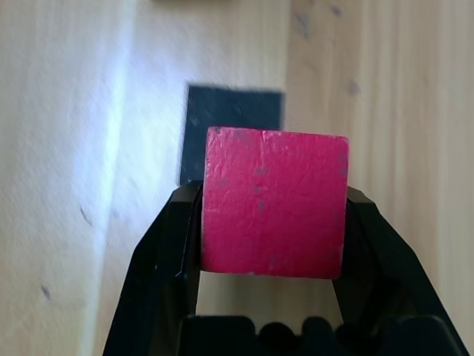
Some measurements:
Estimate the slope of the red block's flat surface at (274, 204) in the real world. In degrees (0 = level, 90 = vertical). 7 deg
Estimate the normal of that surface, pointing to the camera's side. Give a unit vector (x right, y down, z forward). [0.02, 0.01, -1.00]
